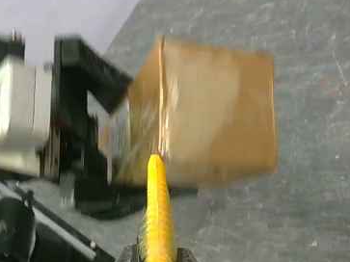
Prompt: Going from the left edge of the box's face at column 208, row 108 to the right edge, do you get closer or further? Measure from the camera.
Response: further

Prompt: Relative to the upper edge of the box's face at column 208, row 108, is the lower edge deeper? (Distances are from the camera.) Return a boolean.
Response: false

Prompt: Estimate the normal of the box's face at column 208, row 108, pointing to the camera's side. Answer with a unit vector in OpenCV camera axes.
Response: x=0.31, y=-0.25, z=-0.92

